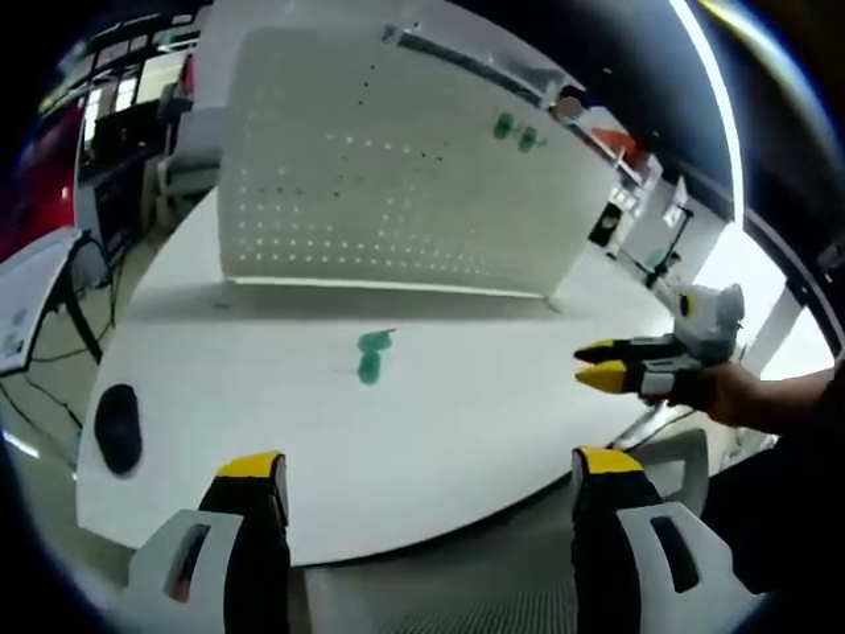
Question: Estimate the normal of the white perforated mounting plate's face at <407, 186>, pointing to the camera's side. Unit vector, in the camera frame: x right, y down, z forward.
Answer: x=0.33, y=0.68, z=-0.66

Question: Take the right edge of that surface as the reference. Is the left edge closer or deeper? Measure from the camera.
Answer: Closer.

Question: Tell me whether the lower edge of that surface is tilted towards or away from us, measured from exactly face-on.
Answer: Away.

